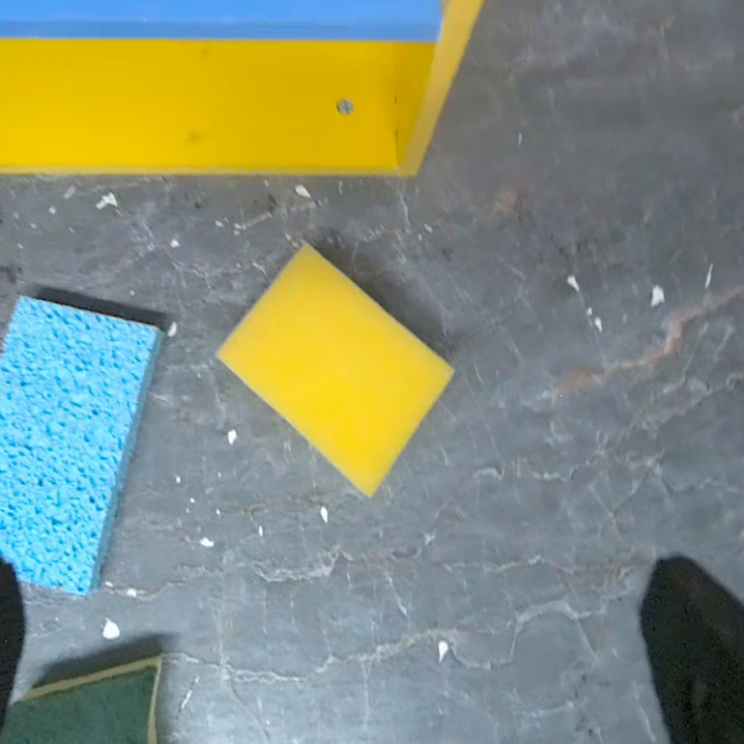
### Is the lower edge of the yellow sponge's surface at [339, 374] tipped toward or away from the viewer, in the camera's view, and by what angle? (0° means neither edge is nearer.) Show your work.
Normal (right, down, forward): (0.08, -0.11, -0.99)
Result: Toward the viewer by 6 deg.

